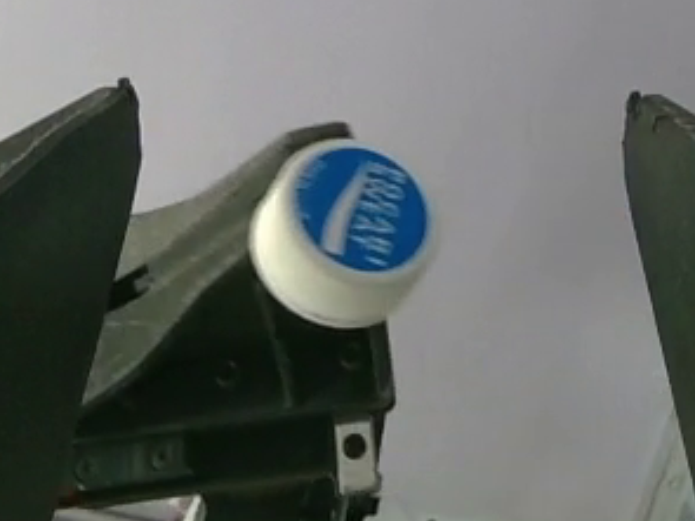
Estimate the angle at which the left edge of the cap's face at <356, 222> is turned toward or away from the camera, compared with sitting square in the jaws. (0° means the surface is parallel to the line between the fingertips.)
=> toward by 14 deg
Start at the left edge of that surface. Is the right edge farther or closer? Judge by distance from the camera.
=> farther
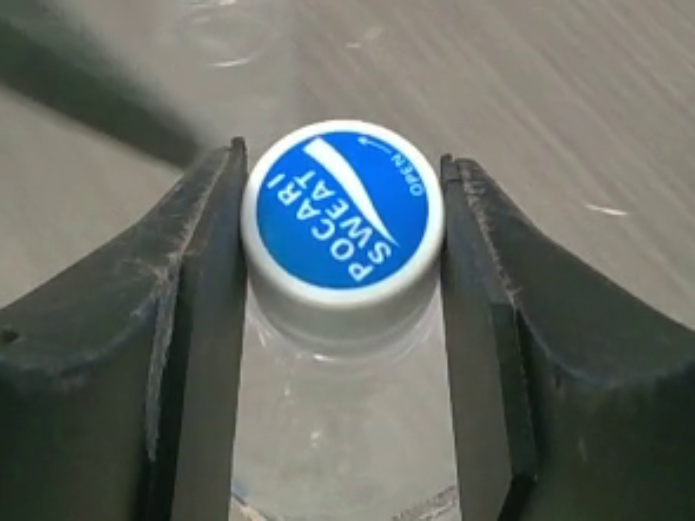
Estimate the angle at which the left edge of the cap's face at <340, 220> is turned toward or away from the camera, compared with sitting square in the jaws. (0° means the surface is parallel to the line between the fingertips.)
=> toward by 3 deg
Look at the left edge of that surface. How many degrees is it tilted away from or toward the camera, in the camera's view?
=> toward by 2 deg
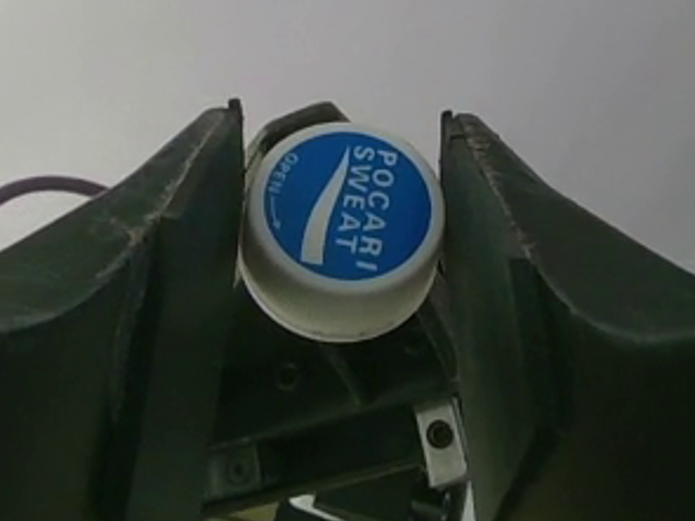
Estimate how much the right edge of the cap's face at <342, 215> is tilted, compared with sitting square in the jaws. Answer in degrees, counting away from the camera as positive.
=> -3
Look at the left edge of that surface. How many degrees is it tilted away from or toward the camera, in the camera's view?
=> away by 3 deg
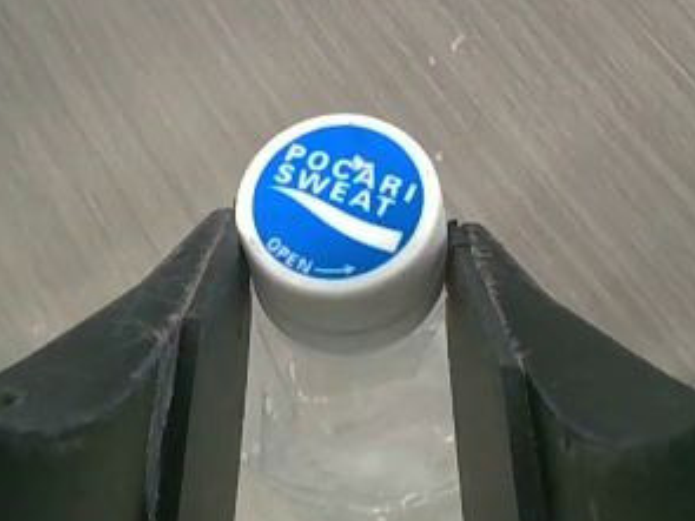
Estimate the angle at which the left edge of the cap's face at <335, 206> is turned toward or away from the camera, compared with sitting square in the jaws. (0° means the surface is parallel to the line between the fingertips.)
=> away by 4 deg
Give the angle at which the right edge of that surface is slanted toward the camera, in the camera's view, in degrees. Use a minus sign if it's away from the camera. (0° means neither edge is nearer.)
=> 6
